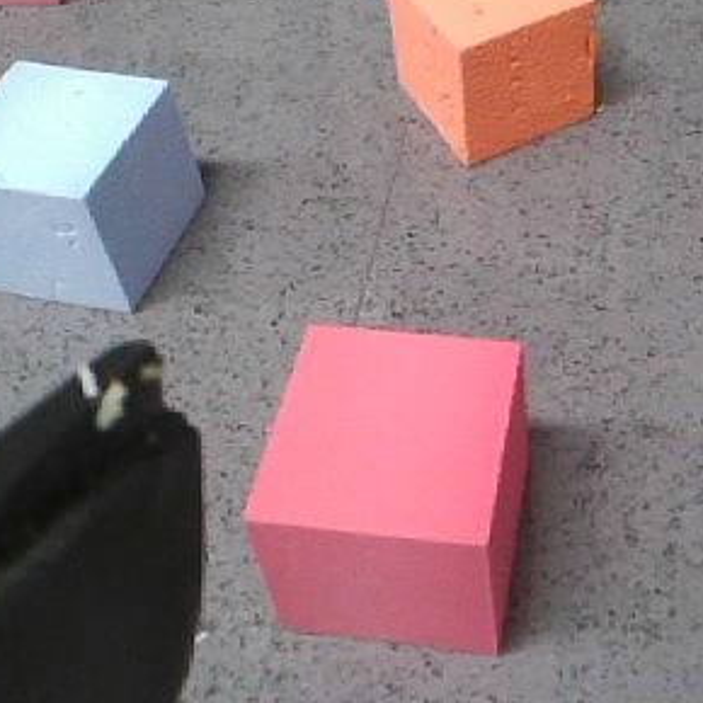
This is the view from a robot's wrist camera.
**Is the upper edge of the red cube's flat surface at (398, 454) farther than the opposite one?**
Yes

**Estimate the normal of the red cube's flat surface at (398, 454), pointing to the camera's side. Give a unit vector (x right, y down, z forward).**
x=-0.14, y=-0.59, z=-0.79

